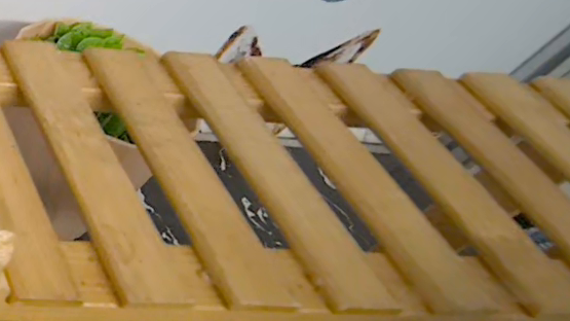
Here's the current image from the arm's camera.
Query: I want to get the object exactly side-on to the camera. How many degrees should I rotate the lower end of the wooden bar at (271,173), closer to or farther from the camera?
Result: turn it farther from the camera by 29 degrees
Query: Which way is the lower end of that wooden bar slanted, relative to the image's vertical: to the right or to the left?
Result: right
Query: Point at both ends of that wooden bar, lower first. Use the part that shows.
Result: (376,318) and (179,46)
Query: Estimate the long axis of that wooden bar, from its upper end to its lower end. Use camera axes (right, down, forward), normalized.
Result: (0.46, 0.74, -0.48)
